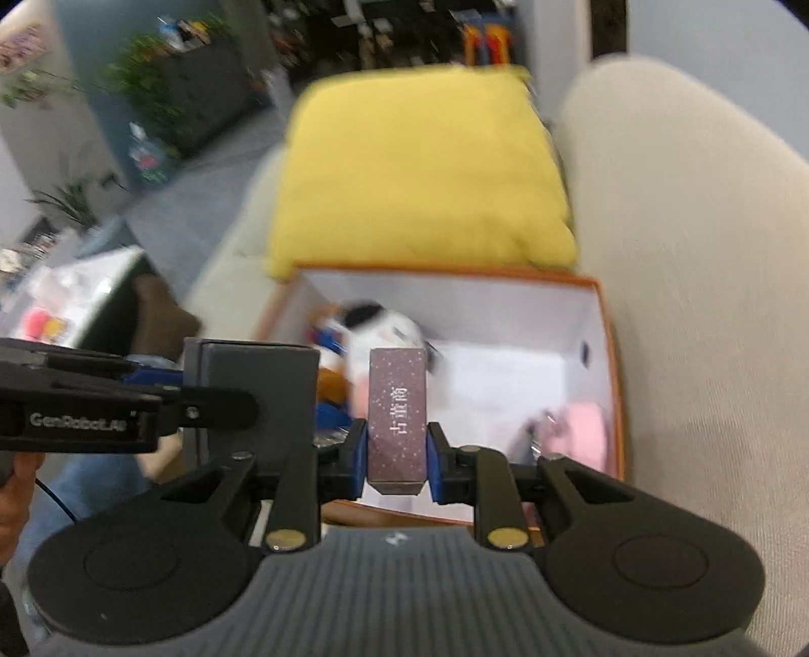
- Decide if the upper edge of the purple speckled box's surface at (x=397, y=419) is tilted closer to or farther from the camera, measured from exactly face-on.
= farther from the camera
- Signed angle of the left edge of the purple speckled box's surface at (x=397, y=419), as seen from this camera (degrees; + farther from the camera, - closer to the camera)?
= 1
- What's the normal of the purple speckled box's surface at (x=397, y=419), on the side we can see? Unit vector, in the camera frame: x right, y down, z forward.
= (0.00, -0.43, -0.90)
